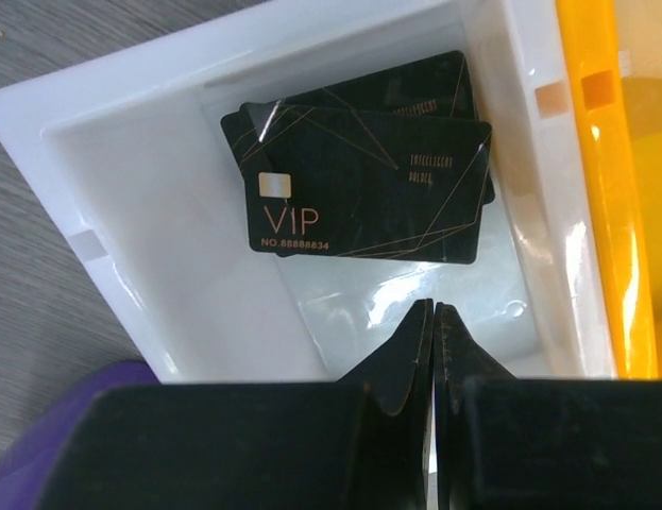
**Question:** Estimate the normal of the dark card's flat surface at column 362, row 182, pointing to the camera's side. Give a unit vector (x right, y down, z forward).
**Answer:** x=-0.17, y=0.37, z=-0.91

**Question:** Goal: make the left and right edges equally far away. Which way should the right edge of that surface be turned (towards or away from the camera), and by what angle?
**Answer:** Turn it 7 degrees away from the camera.

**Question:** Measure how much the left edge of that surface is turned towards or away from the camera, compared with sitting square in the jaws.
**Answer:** 2 degrees towards.

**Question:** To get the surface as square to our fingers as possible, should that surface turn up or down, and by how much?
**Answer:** Turn it 28 degrees down.

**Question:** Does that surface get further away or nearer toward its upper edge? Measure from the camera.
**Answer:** Nearer.

